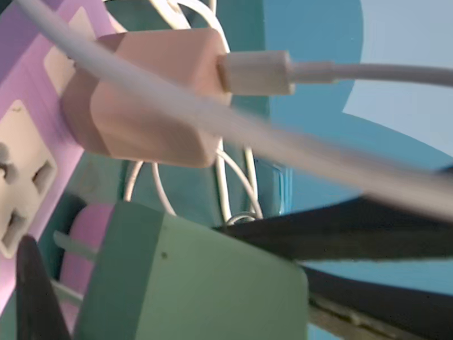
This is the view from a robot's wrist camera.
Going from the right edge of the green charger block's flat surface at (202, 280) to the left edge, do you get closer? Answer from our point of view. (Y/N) Y
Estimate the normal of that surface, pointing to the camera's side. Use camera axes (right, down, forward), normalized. [0.74, -0.04, -0.67]
